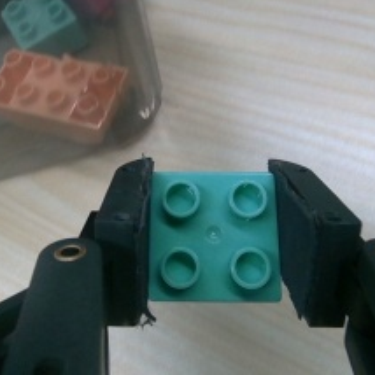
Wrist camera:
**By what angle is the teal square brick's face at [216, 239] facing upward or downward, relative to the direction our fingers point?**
Up by 35 degrees

